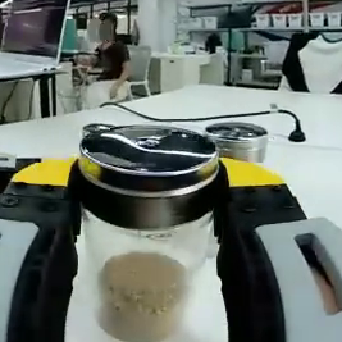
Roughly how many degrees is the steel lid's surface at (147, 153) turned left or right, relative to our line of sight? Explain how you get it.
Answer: Normal (right, down, forward): [0.09, -0.81, -0.57]
Result: 6 degrees right
